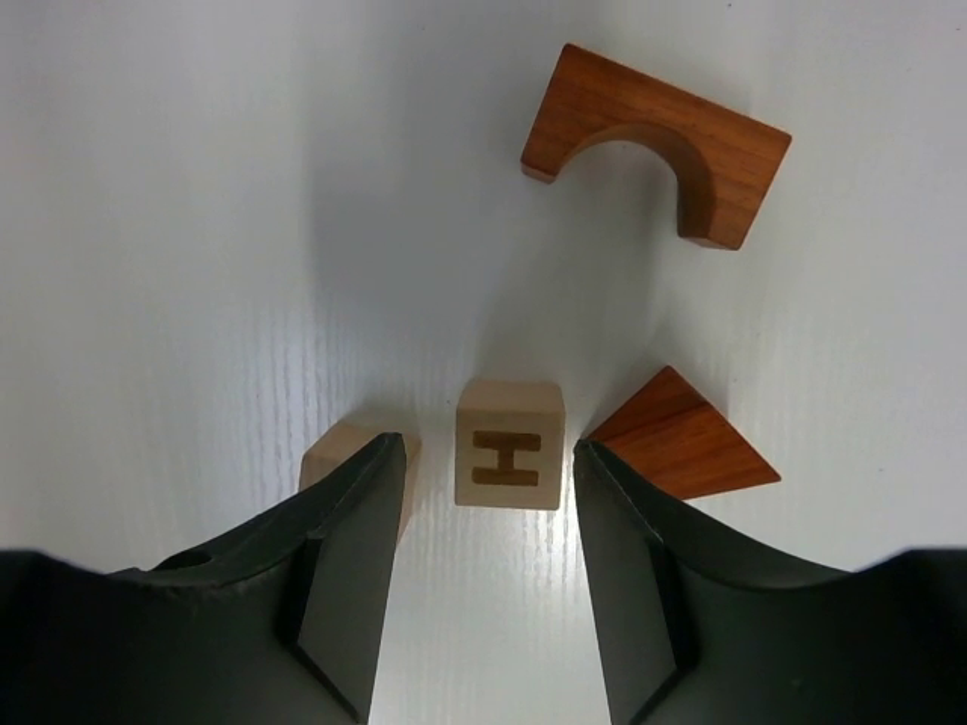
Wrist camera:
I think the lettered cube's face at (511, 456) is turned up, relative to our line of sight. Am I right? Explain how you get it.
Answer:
Normal (right, down, forward): (0.01, 0.18, -0.98)
Result: no
